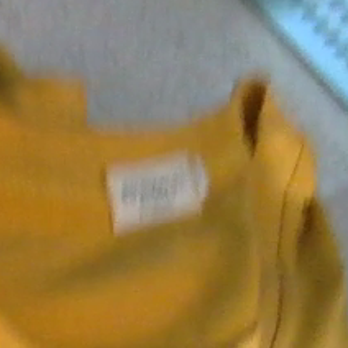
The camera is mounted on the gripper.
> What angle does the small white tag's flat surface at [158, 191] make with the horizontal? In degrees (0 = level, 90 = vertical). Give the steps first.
Normal (right, down, forward): [0.76, -0.33, -0.56]
Up: [0.84, -0.26, -0.48]
Result: 7 degrees
